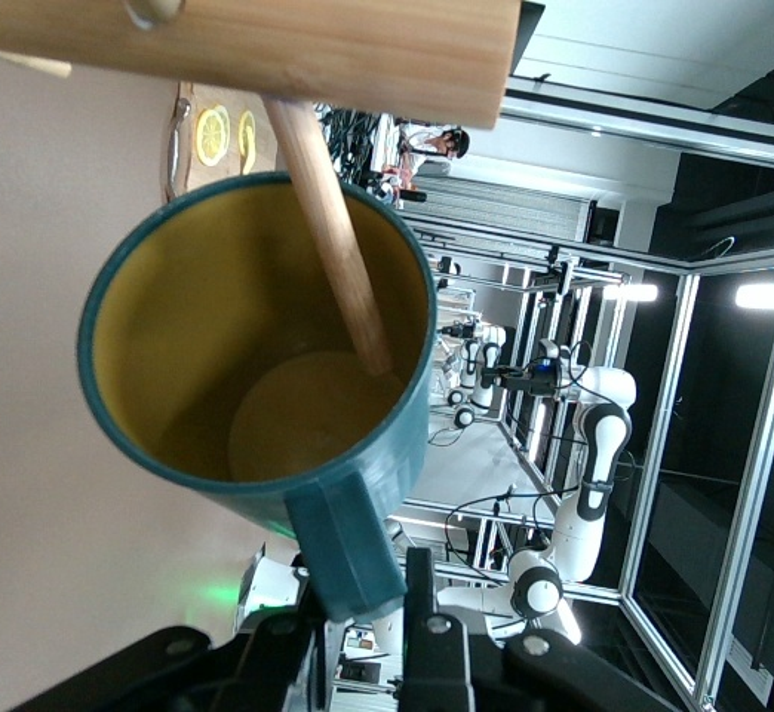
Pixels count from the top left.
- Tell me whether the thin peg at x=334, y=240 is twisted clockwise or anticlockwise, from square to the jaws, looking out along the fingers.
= Anticlockwise
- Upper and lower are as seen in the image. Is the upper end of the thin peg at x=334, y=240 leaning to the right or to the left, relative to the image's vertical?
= To the left
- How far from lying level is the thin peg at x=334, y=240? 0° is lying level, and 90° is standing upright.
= 21 deg
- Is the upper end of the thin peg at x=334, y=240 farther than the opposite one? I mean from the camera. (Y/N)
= N
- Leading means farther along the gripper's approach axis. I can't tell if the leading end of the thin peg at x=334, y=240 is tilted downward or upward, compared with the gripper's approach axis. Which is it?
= Downward
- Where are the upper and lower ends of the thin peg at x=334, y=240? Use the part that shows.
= x=282, y=91 and x=381, y=374
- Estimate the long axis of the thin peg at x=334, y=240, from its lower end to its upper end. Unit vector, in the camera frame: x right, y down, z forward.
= (-0.26, -0.78, -0.57)
